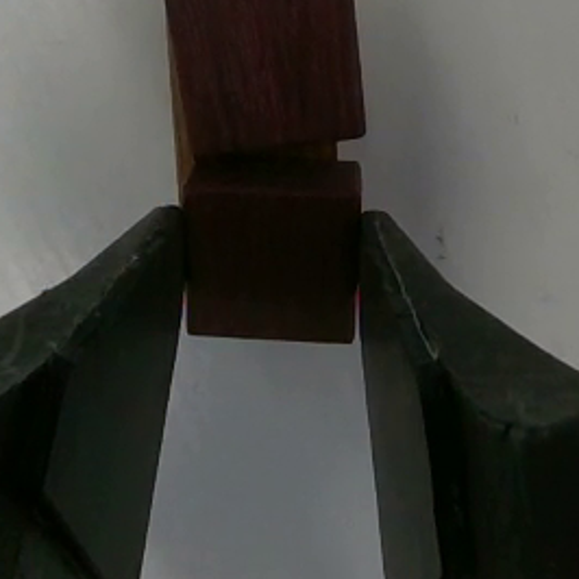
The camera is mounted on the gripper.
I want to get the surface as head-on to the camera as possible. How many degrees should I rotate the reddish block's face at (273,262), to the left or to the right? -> Turn it 3° right
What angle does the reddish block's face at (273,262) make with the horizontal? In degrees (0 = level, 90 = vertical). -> 4°
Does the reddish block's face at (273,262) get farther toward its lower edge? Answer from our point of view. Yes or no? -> Yes
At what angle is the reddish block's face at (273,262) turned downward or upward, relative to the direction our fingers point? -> 33° up
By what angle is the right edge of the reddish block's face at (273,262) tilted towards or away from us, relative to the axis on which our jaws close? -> 1° towards
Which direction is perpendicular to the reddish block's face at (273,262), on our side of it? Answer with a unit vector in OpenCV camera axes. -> [-0.04, 0.48, -0.88]
